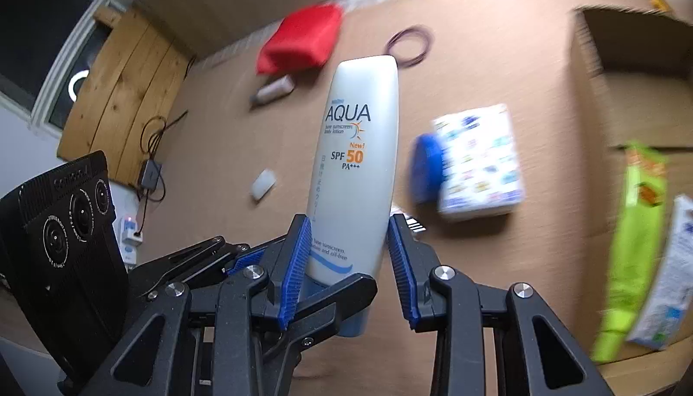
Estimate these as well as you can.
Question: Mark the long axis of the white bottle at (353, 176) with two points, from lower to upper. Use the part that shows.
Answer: (339, 298) and (366, 53)

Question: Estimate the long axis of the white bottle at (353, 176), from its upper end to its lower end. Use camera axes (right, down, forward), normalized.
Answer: x=-0.11, y=0.99, z=0.04

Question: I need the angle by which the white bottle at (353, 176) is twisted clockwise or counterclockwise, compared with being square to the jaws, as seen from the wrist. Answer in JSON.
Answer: {"direction": "CW", "degrees": 7}

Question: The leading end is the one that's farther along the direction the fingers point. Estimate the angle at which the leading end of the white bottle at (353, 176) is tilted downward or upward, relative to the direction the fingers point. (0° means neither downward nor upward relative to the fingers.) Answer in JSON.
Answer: {"direction": "up", "degrees": 68}

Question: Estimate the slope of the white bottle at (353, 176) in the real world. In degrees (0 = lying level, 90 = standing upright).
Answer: 11 degrees

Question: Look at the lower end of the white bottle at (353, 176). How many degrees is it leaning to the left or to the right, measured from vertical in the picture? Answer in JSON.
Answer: {"direction": "left", "degrees": 6}

